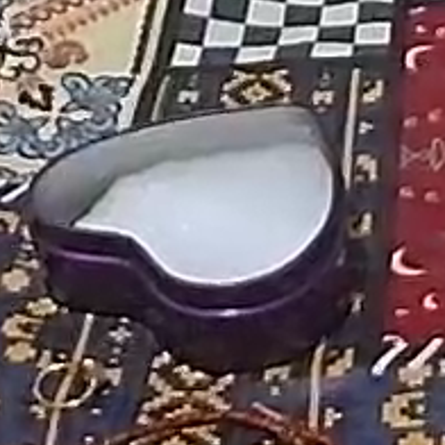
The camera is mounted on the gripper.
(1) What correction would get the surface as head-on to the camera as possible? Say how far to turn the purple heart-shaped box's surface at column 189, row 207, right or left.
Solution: turn it right by 4°
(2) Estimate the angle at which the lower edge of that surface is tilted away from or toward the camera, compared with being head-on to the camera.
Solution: toward by 47°
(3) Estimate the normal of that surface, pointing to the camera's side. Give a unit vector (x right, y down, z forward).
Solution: x=-0.04, y=-0.72, z=-0.69
